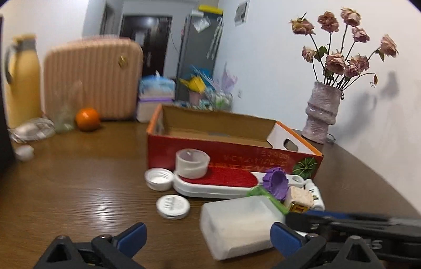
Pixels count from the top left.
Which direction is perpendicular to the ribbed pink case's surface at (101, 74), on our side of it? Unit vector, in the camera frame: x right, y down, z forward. (0.31, 0.34, -0.89)
